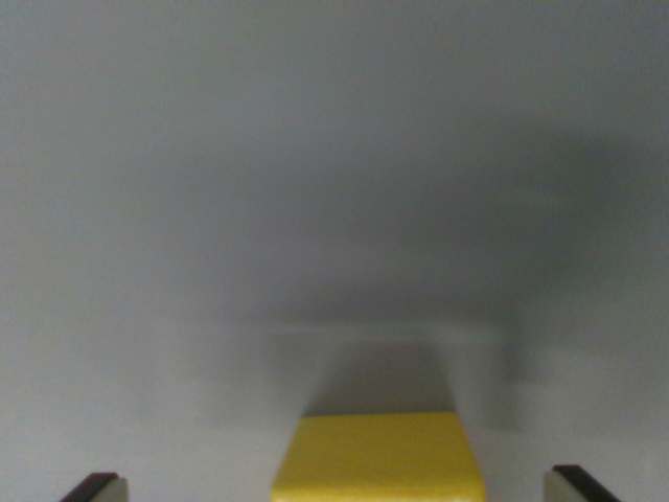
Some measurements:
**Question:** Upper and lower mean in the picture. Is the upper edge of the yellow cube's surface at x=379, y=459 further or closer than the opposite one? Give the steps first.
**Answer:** Normal (right, down, forward): [-0.06, -0.99, -0.09]
Result: further

